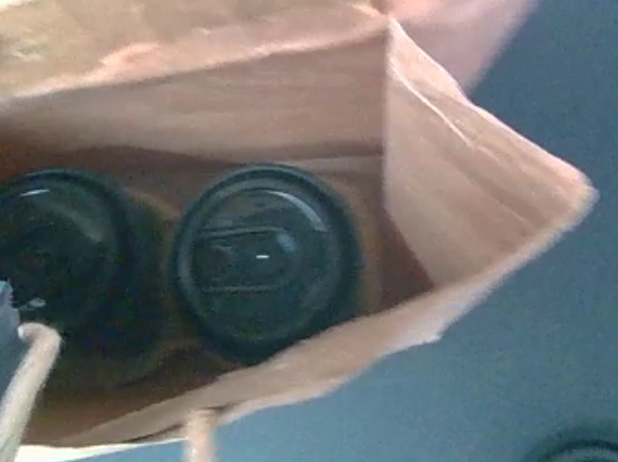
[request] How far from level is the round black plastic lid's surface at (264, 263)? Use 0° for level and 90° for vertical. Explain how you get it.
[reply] Normal (right, down, forward): x=-0.08, y=-0.17, z=-0.98
Up: x=-0.02, y=-0.21, z=-0.98
Result: 4°
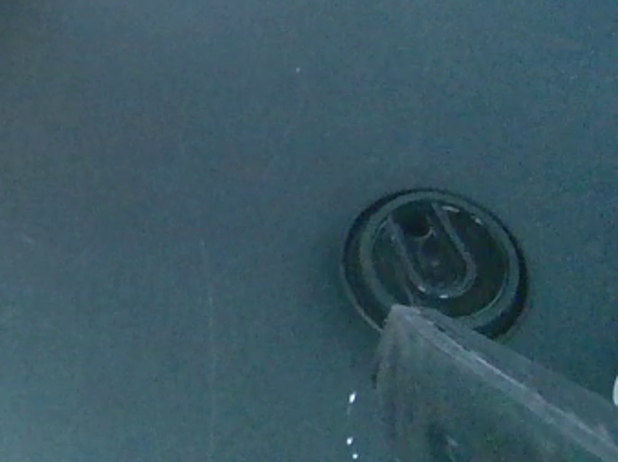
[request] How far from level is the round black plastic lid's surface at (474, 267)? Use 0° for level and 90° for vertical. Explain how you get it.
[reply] Normal (right, down, forward): x=0.11, y=-0.34, z=-0.93
Up: x=0.27, y=-0.34, z=-0.90
Result: 10°
